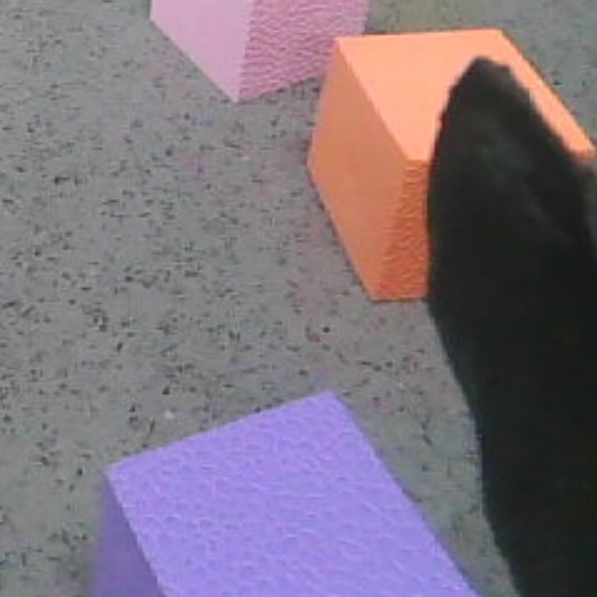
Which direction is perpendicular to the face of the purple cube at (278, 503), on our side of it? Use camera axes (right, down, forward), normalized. [0.16, -0.67, -0.73]
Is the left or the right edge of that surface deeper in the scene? The right edge
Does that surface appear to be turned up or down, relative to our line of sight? Up
